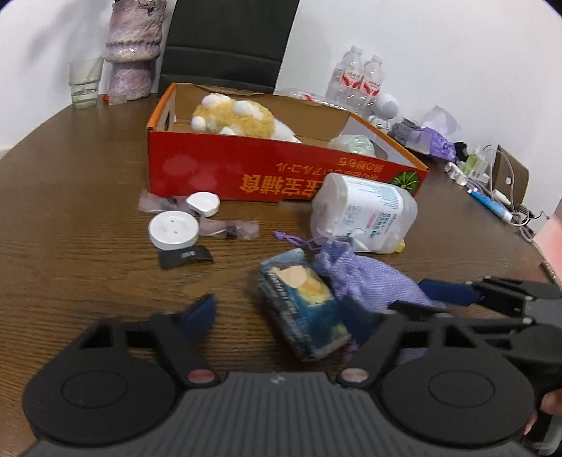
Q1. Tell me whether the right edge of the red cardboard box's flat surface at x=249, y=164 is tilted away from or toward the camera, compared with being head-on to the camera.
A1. Away from the camera

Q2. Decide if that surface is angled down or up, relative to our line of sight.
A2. Down

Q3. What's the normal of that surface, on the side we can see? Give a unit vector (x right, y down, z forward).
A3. (0.26, 0.69, -0.68)

